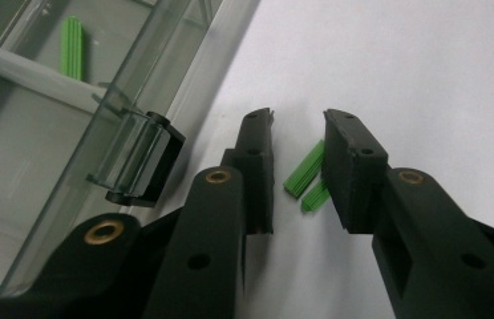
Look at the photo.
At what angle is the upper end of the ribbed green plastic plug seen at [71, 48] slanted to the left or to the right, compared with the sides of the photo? 2 degrees to the right
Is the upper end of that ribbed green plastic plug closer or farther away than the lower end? Farther away
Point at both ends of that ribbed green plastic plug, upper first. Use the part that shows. [72, 16] and [70, 79]
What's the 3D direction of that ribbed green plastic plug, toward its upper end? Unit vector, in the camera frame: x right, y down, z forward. [-0.06, -0.99, 0.15]
